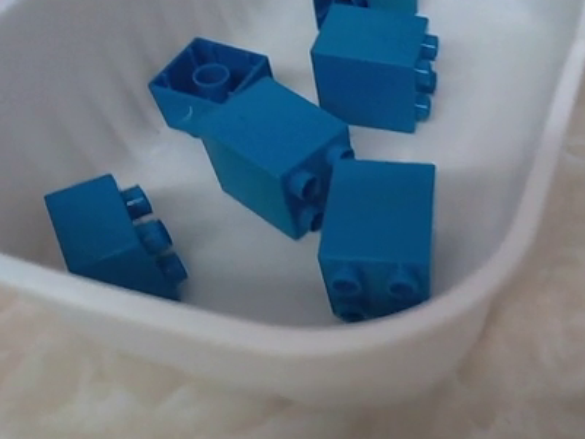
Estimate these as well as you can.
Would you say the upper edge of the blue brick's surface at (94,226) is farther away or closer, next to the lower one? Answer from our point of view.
Farther away.
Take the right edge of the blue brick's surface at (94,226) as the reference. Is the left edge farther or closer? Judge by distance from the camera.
Farther.
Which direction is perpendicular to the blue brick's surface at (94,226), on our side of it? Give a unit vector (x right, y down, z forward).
x=-0.15, y=-0.63, z=-0.76
